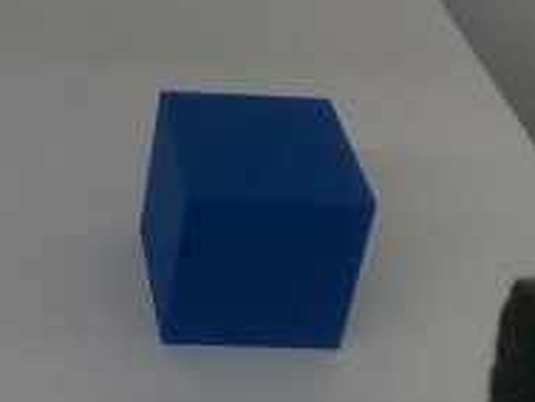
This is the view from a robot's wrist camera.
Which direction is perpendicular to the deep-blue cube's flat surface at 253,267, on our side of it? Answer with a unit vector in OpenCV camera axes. x=0.16, y=0.60, z=-0.78
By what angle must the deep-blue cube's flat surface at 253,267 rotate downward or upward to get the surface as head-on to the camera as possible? Turn it upward by 40 deg.
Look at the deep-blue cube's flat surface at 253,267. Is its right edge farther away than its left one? Yes.
